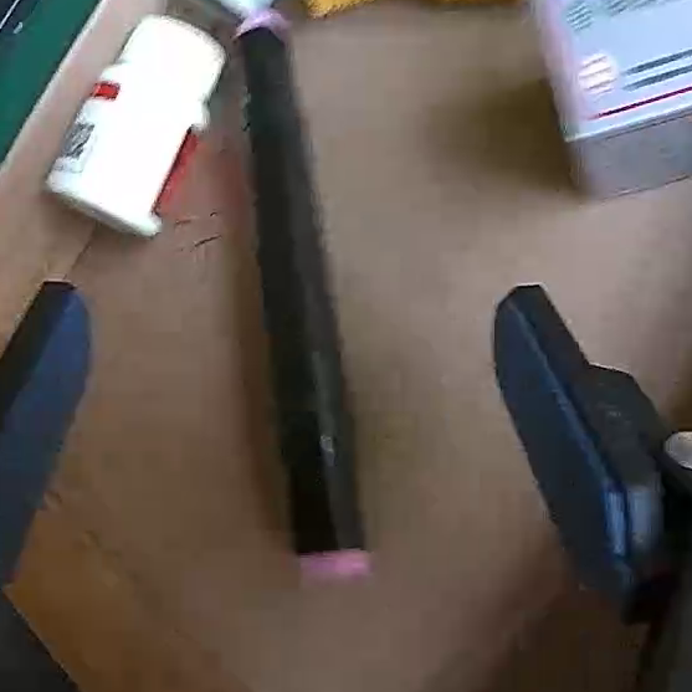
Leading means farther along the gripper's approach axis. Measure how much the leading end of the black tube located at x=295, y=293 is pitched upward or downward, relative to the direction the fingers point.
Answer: 41° up
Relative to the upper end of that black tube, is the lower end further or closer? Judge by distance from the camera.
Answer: closer
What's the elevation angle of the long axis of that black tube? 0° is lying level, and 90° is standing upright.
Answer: 1°
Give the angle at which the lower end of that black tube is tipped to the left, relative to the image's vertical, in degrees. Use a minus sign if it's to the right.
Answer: -8
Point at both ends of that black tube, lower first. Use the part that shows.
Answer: x=332, y=560 and x=260, y=23
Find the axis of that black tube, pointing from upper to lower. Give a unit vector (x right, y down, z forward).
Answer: (0.15, 0.95, -0.26)
